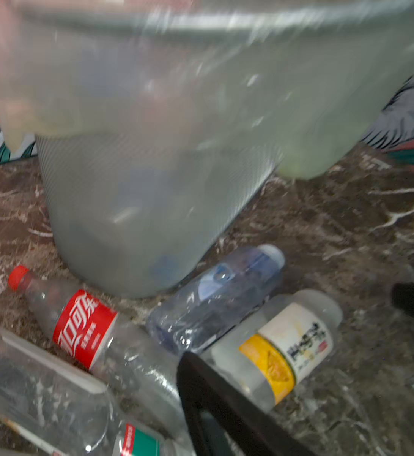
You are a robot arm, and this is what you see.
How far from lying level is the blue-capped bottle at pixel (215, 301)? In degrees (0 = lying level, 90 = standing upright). 1 degree
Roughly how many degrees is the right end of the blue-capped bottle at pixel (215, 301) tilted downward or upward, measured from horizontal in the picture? 38 degrees up
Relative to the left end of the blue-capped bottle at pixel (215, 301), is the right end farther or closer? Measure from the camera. farther
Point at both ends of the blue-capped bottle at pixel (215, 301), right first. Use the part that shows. (280, 250) and (158, 346)
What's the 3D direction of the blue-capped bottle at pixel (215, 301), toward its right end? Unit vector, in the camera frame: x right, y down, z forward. [0.60, -0.43, 0.67]
